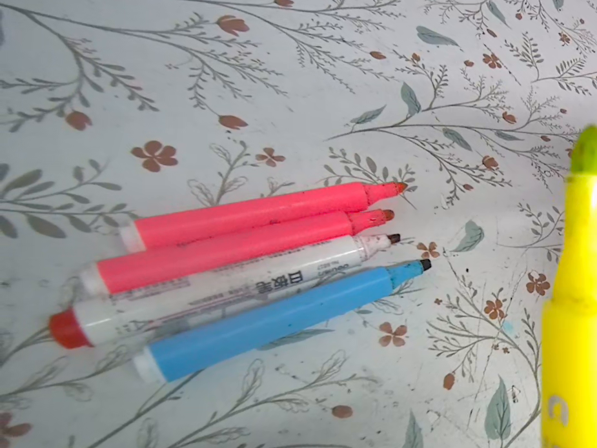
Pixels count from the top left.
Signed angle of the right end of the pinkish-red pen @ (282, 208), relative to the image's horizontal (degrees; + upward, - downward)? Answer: 11
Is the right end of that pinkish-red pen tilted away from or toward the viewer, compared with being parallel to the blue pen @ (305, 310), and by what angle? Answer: toward the viewer by 2°
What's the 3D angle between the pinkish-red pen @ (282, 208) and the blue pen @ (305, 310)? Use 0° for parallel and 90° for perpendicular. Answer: 3°
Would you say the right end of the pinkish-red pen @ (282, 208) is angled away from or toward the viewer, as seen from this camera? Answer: away from the viewer
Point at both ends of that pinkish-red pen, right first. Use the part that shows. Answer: (406, 186) and (121, 239)
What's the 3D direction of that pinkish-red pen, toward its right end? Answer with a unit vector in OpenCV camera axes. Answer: x=0.95, y=-0.26, z=0.19
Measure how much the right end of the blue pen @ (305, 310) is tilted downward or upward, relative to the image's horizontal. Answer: upward by 21°
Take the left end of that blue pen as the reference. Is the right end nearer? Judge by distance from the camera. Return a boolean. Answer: false
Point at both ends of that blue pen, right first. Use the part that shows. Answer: (430, 263) and (138, 372)
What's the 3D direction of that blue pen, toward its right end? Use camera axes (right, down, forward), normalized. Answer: x=0.93, y=-0.31, z=0.22
